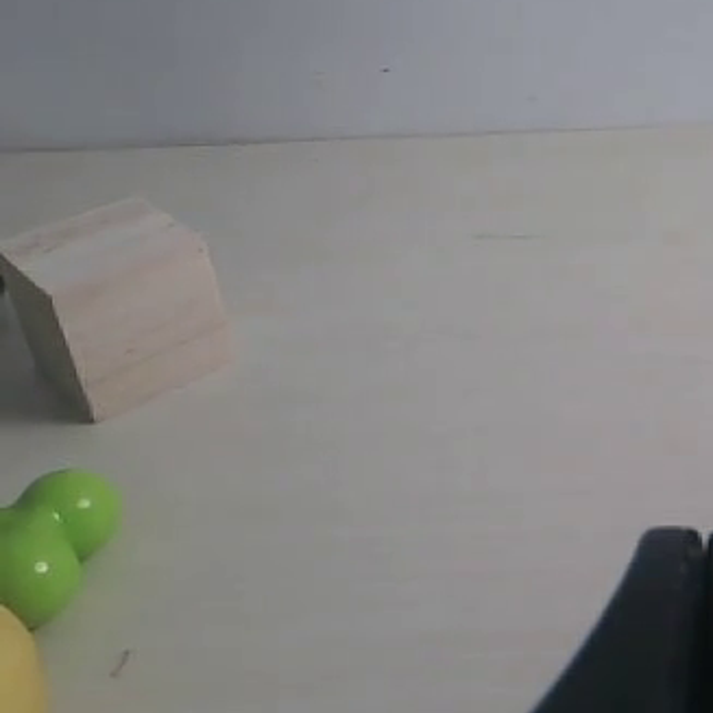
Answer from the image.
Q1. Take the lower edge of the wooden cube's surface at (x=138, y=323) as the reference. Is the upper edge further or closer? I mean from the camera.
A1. closer

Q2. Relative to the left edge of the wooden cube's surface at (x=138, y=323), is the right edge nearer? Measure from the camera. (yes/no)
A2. no

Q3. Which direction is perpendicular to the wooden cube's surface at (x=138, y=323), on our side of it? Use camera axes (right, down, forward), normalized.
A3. x=0.56, y=0.31, z=-0.76

